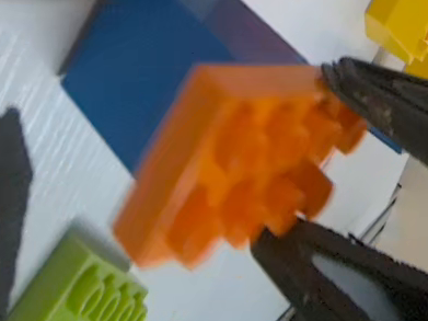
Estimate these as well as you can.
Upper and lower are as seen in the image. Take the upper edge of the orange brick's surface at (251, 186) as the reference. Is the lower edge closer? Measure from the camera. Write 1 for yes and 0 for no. 0
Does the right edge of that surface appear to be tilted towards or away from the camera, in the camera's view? away from the camera
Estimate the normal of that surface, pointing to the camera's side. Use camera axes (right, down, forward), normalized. [0.67, 0.54, -0.51]
